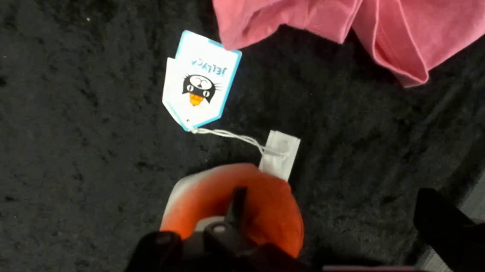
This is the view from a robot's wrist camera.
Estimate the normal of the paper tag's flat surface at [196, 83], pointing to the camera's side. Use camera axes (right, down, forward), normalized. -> x=0.03, y=0.36, z=-0.93
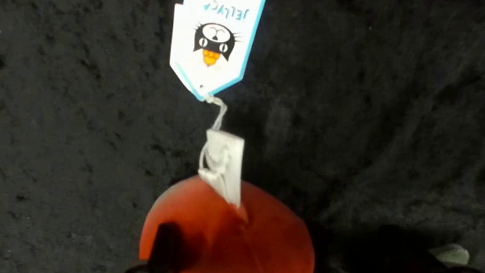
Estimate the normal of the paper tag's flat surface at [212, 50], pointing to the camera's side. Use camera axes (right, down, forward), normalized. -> x=0.04, y=0.36, z=-0.93
